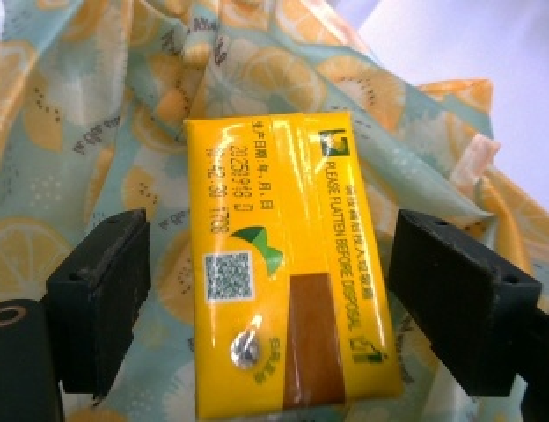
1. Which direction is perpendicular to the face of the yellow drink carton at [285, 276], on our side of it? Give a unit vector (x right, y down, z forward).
x=0.13, y=-0.27, z=-0.95
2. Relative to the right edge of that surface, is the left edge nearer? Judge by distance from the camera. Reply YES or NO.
YES
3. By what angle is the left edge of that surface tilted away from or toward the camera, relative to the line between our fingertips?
2° toward
